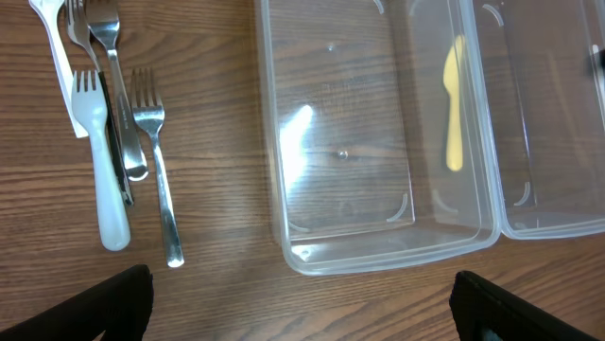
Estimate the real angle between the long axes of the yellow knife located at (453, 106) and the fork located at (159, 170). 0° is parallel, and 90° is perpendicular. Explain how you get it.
Ends: upper (452, 36); lower (455, 170)
Axis, lower to upper (right, down, forward): x=-0.09, y=-0.99, z=-0.14
Other ends: upper (142, 69); lower (177, 266)
Other axis, lower to upper: x=-0.19, y=-0.98, z=0.04
Result: 12 degrees
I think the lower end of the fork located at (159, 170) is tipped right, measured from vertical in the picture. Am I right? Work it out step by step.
Ends: lower (177, 266); upper (142, 69)
Result: yep
